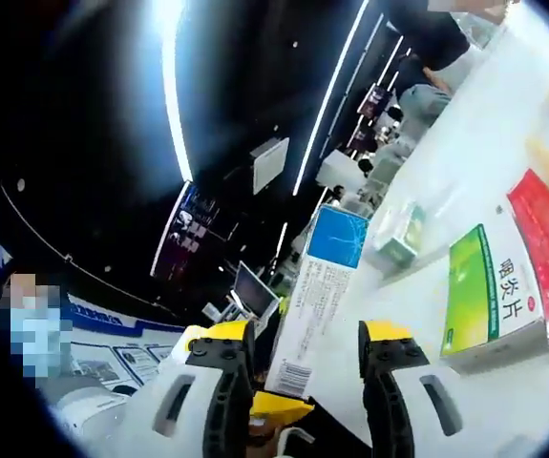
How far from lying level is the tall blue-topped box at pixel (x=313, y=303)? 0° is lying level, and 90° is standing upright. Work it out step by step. Ends: upper (x=343, y=210); lower (x=279, y=393)
Axis, lower to upper (right, down, forward): [0.32, -0.94, 0.09]
Up: [-0.79, -0.57, 0.23]
Result: 17 deg
